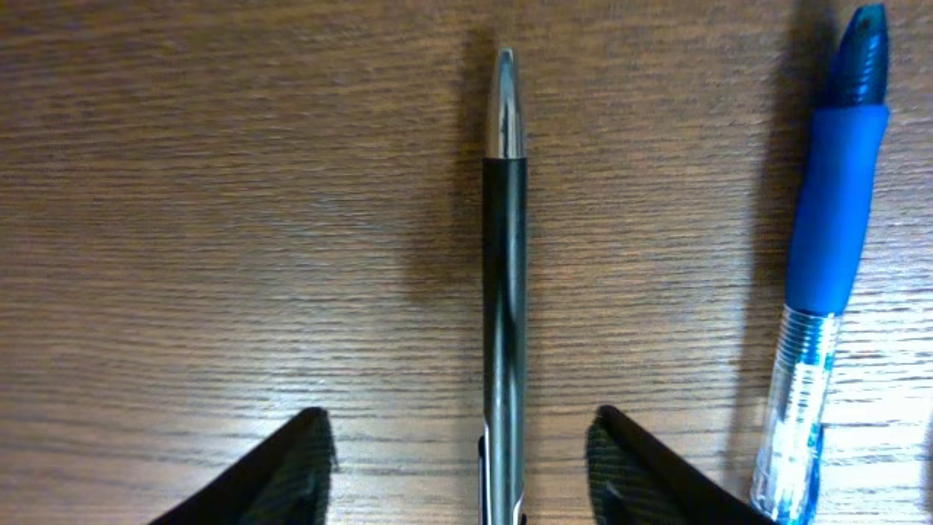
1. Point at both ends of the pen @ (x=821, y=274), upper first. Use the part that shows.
(x=869, y=6) and (x=777, y=522)
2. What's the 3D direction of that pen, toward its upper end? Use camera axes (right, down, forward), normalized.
(-0.09, -0.94, -0.34)
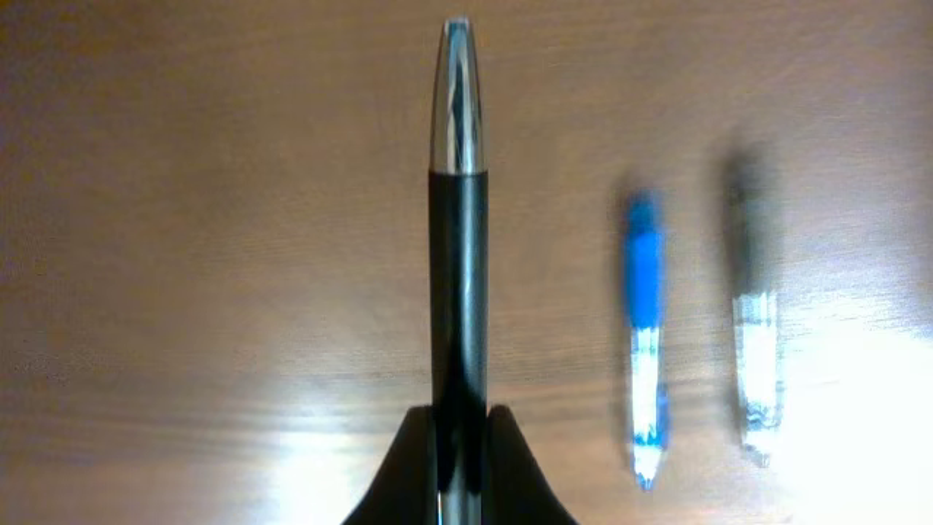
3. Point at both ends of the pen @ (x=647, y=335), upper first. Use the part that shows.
(x=643, y=193) and (x=649, y=490)
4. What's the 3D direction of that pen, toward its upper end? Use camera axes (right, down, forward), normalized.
(-0.17, -0.90, -0.40)
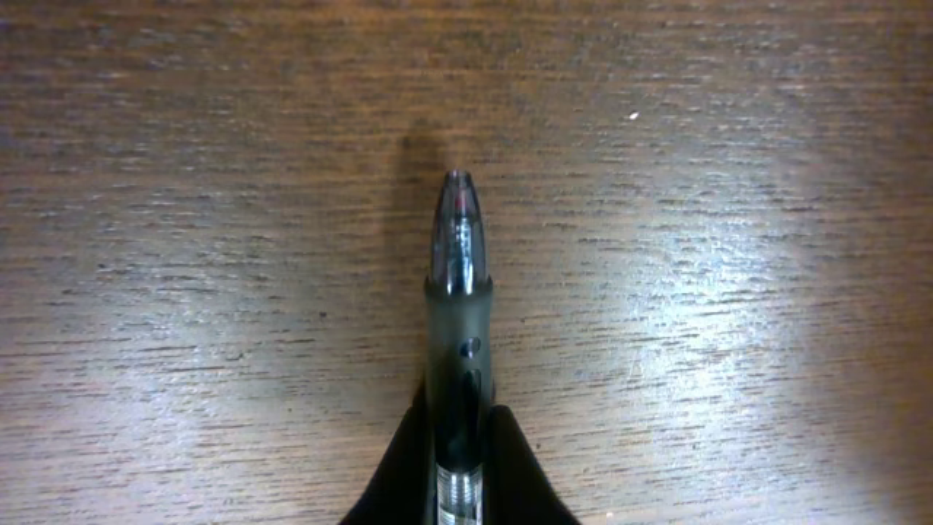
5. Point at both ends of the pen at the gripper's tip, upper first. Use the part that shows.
(x=463, y=171) and (x=456, y=524)
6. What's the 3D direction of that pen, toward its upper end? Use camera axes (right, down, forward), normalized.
(0.02, -0.95, -0.32)
